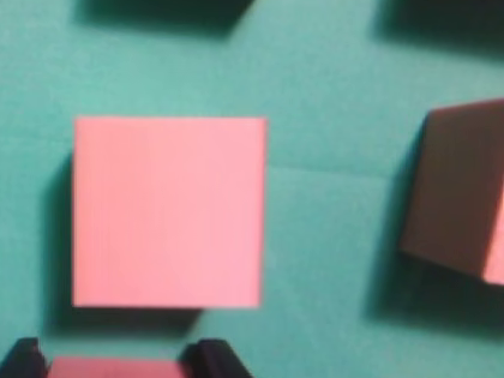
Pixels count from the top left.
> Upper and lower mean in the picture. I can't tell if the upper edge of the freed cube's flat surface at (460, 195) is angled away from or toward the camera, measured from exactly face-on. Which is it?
Away from the camera
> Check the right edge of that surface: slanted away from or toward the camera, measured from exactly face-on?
Toward the camera
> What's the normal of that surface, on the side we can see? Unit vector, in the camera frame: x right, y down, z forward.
[-0.96, -0.14, -0.24]
